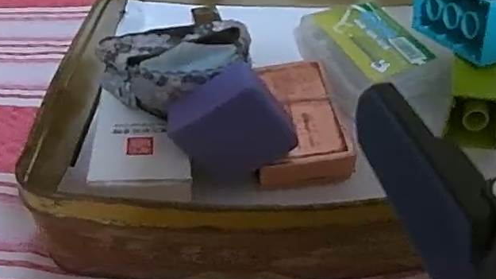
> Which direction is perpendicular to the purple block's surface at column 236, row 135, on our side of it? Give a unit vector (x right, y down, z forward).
x=0.14, y=0.64, z=-0.76
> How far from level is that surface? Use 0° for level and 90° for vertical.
85 degrees
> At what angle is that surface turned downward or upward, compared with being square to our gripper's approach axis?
Downward by 2 degrees
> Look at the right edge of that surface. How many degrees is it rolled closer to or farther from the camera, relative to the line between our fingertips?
Closer to the camera by 2 degrees
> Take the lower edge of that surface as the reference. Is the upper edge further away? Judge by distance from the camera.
Nope
